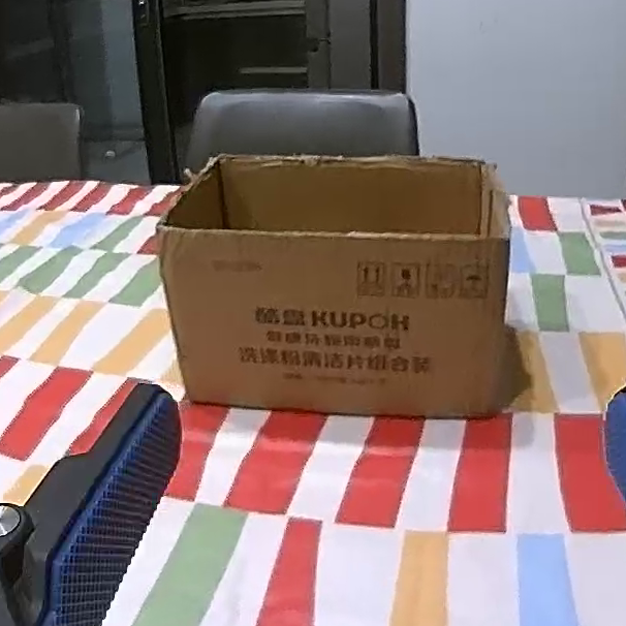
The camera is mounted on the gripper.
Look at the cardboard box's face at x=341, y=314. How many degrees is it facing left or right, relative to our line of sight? left by 9°
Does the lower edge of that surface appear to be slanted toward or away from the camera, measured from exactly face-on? away from the camera
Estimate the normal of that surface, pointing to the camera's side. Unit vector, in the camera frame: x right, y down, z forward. [-0.17, 0.56, -0.81]
